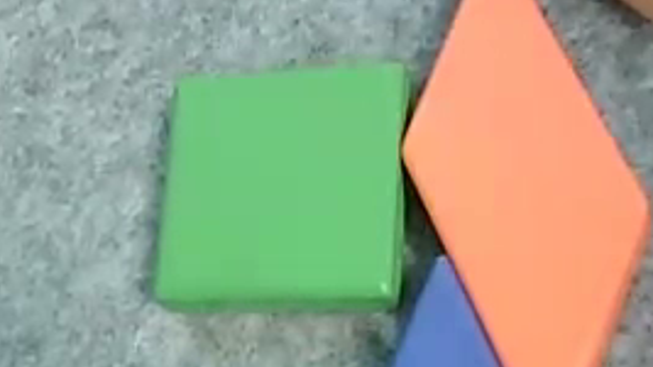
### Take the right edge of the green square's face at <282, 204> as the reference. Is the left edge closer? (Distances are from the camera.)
Nope

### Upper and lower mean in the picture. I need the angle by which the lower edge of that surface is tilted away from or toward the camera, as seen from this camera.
23° toward the camera

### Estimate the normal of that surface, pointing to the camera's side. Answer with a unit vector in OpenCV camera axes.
x=-0.29, y=-0.39, z=-0.87

